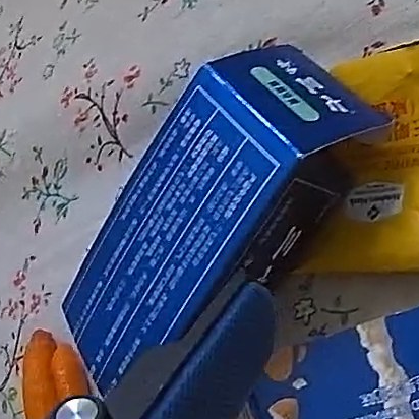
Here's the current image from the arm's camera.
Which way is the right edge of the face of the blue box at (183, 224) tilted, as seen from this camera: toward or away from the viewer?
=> toward
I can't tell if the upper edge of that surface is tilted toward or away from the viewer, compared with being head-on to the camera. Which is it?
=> away
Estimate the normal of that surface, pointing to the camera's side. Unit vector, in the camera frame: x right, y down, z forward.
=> [-0.64, -0.21, -0.74]
